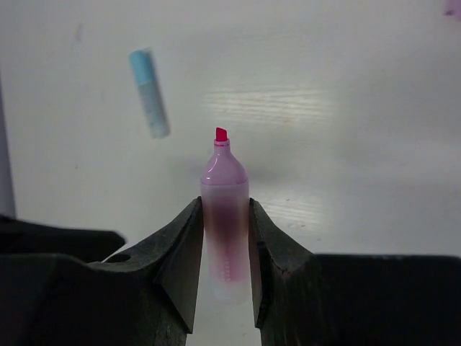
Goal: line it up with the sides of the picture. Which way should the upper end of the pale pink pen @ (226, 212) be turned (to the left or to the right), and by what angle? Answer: turn it right by 4°
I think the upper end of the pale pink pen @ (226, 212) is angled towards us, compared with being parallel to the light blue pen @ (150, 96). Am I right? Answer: yes
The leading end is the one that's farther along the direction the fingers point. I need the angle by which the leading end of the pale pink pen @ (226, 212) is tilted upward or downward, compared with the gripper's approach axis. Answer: up by 62°
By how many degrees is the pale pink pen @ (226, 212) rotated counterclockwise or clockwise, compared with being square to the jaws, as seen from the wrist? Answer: CCW by 3°
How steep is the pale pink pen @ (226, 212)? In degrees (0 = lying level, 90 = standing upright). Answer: 12°
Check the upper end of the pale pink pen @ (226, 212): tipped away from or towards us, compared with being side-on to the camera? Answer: towards
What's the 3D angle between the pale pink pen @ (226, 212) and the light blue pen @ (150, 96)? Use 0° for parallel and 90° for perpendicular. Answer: 20°
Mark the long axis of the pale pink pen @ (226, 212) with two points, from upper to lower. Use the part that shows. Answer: (220, 127) and (232, 303)
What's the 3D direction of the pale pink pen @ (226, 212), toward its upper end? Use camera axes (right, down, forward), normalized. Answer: x=-0.05, y=-0.93, z=-0.37
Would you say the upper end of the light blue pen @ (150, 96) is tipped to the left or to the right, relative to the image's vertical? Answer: left
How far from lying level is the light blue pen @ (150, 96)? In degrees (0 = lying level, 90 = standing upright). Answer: 3°
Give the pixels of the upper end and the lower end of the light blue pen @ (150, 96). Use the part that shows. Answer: (138, 50) and (162, 138)
